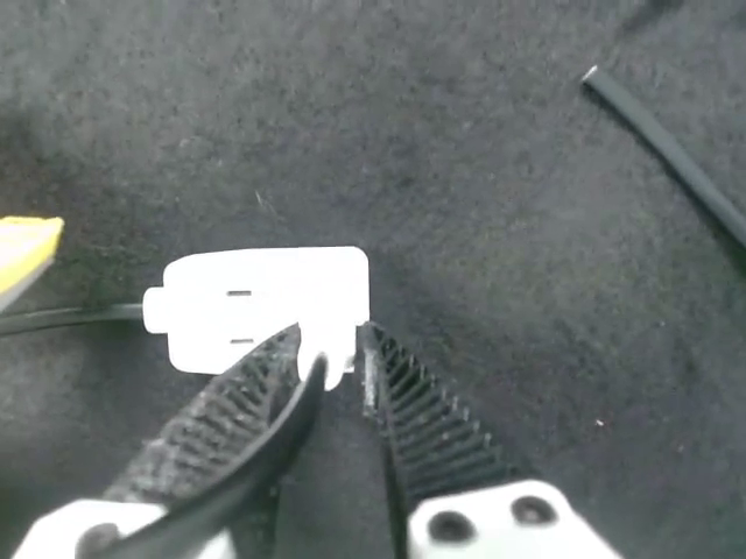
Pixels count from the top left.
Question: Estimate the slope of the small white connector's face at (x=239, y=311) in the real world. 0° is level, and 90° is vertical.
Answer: 4 degrees.

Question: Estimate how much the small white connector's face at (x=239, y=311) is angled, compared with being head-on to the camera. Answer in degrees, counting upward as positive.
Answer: -11

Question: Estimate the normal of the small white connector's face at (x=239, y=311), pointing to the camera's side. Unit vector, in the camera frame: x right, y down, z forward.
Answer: x=0.05, y=0.13, z=-0.99

